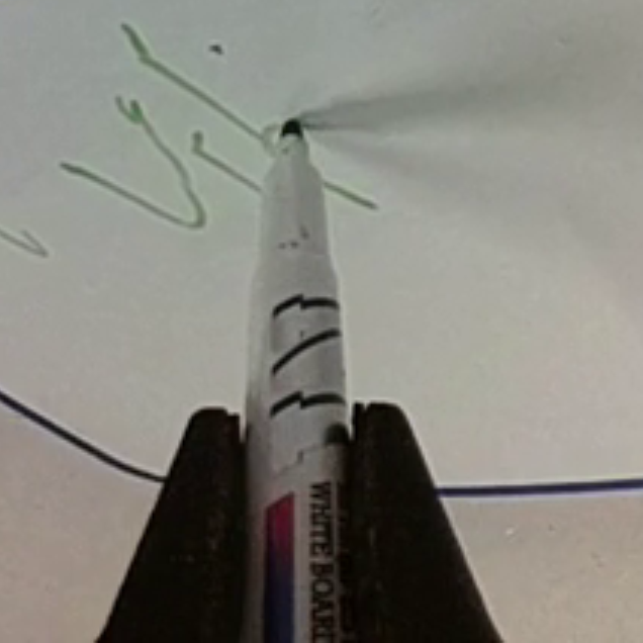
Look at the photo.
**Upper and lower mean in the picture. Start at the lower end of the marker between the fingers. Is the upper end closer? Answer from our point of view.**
nope

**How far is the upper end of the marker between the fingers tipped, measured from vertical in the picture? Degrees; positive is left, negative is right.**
0

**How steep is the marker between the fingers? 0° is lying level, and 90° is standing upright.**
27°

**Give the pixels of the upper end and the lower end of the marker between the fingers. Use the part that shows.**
(295, 122) and (298, 642)

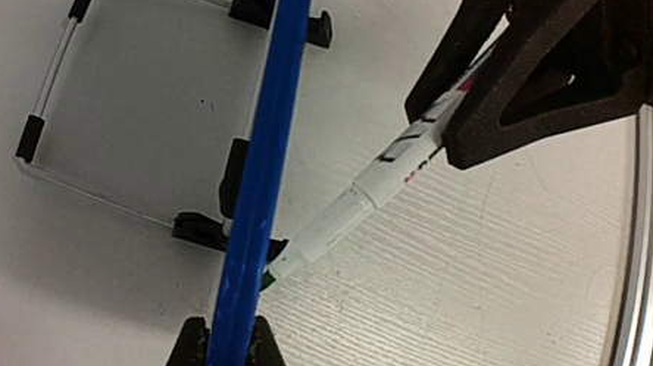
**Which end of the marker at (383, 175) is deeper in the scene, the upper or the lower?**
the upper end

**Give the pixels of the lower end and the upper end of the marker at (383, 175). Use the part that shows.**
(263, 288) and (494, 54)

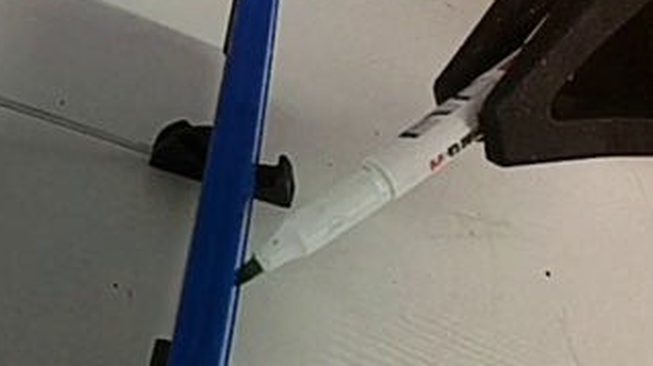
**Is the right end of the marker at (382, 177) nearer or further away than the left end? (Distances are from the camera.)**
further away

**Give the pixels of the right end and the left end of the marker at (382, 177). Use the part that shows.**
(523, 68) and (240, 283)

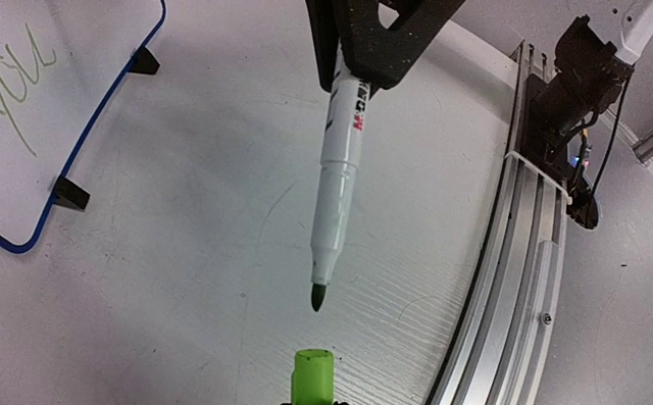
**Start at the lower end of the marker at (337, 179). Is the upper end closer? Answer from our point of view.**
nope

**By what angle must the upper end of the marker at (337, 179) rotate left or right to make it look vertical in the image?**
turn it left by 9°

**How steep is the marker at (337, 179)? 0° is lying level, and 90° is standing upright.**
22°

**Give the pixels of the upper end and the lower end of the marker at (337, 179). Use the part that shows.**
(356, 48) and (316, 310)

